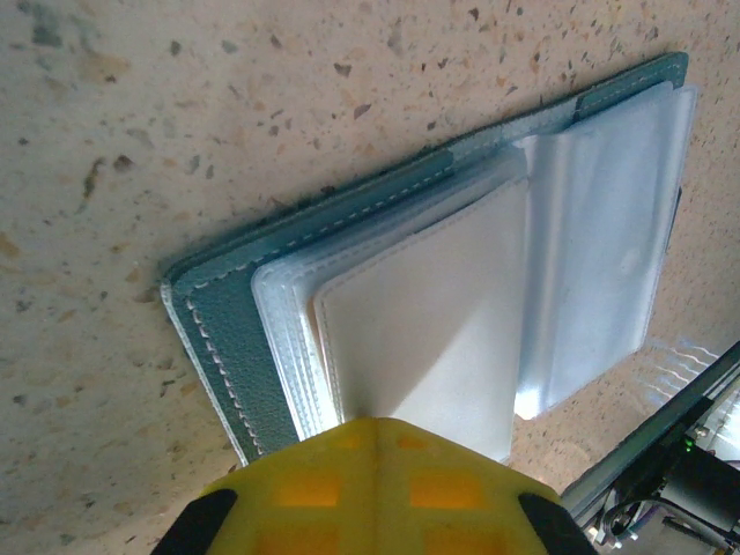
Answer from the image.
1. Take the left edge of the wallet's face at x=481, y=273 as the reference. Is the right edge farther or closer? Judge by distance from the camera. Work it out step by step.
Normal (right, down, forward): [0.60, 0.35, -0.72]
Result: Farther
